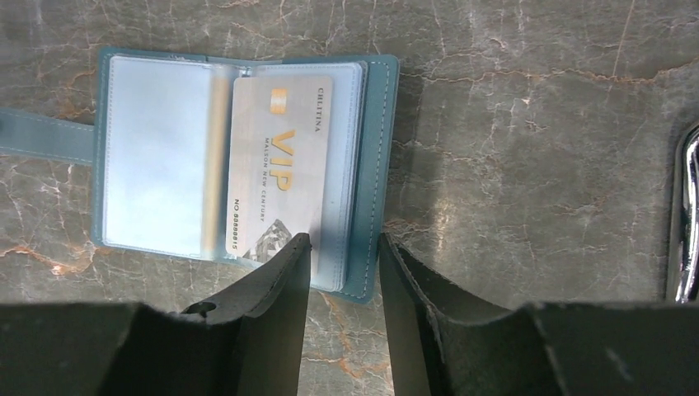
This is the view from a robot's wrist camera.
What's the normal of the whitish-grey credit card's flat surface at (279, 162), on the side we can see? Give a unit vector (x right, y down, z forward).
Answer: (-0.41, 0.10, -0.91)
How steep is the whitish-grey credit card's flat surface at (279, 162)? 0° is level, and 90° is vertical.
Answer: 17 degrees
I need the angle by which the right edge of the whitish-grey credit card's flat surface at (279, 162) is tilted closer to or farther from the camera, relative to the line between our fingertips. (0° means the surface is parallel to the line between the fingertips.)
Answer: 24 degrees closer
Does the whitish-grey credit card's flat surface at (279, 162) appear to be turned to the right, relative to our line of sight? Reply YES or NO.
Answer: NO
